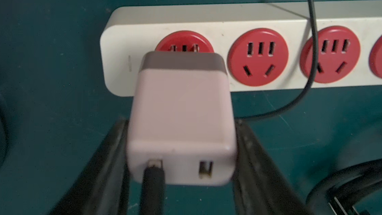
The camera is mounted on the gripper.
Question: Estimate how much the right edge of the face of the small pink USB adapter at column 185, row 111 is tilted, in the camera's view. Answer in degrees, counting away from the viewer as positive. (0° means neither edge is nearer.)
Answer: 2

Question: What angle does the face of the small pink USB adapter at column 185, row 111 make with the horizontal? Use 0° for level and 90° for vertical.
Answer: 69°.

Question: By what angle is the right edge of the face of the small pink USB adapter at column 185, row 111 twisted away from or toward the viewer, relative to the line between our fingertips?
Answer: Away by 1°.

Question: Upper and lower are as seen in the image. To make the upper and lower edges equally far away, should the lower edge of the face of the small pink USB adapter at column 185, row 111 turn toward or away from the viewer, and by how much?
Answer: Turn it away from the viewer by 27°.

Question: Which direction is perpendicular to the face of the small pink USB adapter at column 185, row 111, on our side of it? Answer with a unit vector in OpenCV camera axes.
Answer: [0.05, -0.46, -0.89]

